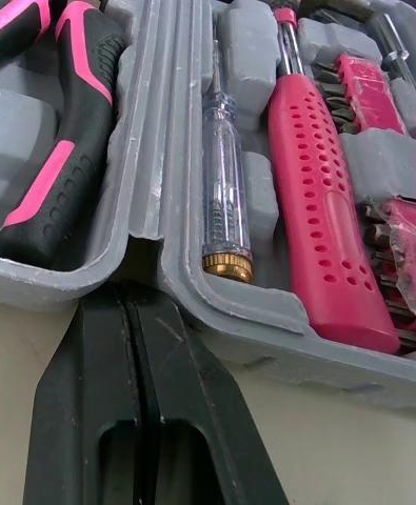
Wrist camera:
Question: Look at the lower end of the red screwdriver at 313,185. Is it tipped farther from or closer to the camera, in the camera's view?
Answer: Closer

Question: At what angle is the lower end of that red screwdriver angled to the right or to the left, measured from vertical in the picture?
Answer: 11° right

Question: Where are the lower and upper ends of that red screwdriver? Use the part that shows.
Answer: 346,355 and 277,9

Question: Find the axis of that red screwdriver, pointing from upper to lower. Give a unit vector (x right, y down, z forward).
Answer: [0.01, 0.82, -0.57]

